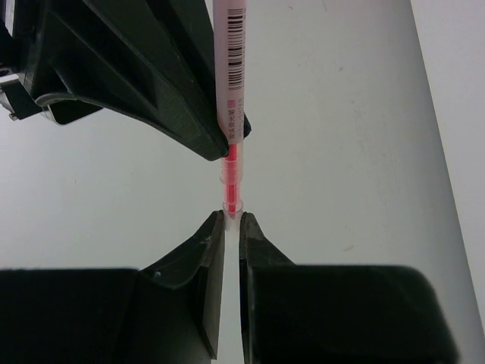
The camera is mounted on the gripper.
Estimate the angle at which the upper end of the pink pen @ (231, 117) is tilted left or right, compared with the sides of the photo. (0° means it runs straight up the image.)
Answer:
Left by 1 degree
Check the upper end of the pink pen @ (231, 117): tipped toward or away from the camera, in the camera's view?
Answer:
Toward
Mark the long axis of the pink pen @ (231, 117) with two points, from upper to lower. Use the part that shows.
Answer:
(229, 0) and (233, 218)
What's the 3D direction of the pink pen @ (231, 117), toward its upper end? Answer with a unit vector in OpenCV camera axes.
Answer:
x=0.01, y=-0.73, z=-0.68
